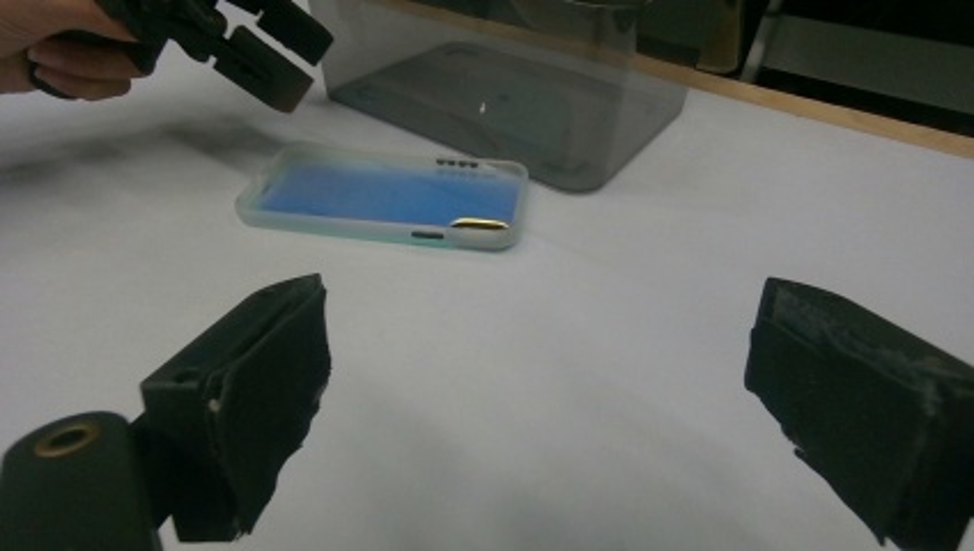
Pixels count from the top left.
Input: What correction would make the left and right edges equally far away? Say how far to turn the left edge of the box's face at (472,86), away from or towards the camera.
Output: Turn it towards the camera by 40 degrees.
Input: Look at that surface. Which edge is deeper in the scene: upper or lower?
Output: Lower.
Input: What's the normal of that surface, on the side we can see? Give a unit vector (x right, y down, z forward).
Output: (-0.59, 0.55, -0.59)
